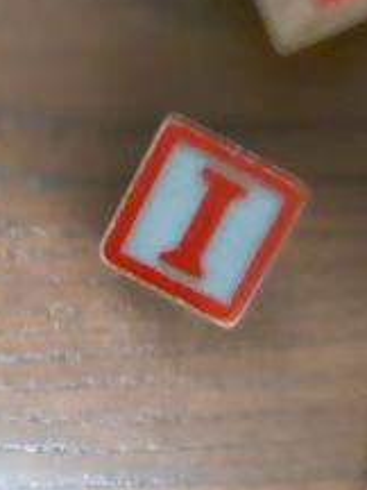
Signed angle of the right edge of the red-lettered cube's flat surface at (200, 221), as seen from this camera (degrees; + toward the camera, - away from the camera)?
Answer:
-6
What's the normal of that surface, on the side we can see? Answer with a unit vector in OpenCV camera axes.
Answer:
[0.09, -0.03, -1.00]
